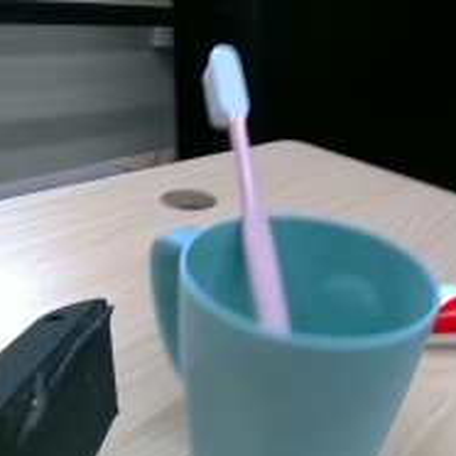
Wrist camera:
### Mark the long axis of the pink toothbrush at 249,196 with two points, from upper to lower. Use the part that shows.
218,45 and 277,334

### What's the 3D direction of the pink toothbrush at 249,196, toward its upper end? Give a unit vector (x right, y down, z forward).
(-0.18, -0.93, 0.32)

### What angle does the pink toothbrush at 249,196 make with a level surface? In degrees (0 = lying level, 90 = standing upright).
44 degrees

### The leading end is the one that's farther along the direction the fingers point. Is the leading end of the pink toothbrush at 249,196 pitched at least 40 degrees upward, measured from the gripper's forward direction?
yes

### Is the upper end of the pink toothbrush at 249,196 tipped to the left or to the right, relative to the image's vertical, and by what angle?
12 degrees left

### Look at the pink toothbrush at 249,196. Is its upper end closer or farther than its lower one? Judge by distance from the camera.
farther

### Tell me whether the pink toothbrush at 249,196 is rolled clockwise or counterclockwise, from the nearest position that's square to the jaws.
CCW

